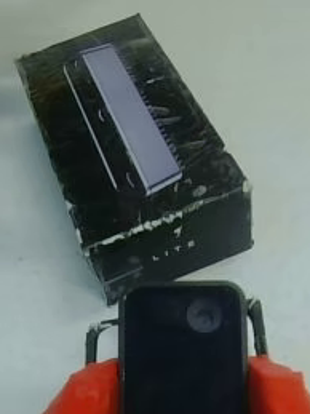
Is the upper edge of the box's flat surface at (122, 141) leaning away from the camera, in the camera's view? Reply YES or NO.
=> YES
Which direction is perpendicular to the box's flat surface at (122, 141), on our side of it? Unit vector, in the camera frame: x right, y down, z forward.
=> x=-0.18, y=-0.72, z=-0.66
